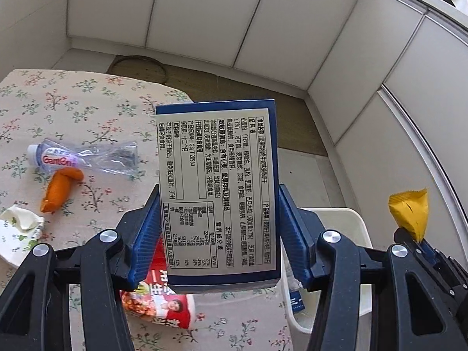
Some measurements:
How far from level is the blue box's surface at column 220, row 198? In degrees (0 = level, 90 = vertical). 41 degrees
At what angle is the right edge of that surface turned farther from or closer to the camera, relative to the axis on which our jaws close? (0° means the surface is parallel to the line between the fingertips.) 1 degree closer
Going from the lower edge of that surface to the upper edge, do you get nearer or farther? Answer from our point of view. nearer
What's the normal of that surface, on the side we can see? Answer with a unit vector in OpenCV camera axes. [0.06, 0.07, -1.00]
